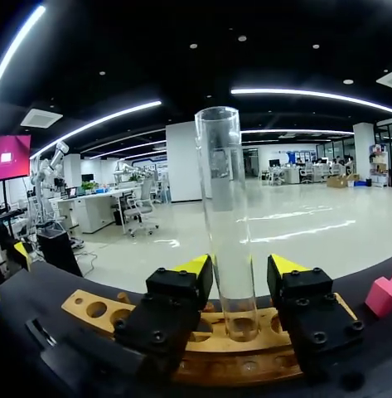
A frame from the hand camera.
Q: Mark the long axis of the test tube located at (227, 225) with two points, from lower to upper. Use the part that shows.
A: (244, 341) and (217, 106)
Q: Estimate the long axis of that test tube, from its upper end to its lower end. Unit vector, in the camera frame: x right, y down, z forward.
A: (0.10, 1.00, 0.00)
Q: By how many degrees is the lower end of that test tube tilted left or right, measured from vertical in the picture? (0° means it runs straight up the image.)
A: 7° right
